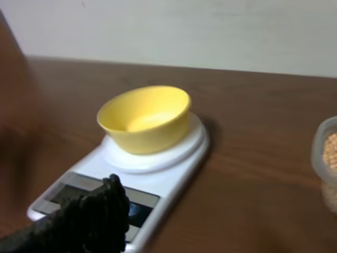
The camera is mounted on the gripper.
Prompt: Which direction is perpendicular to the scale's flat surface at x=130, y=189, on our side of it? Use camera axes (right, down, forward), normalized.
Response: (-0.25, -0.77, -0.59)

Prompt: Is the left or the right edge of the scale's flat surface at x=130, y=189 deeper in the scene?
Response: left

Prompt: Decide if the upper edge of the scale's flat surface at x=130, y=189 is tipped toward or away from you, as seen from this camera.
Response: away

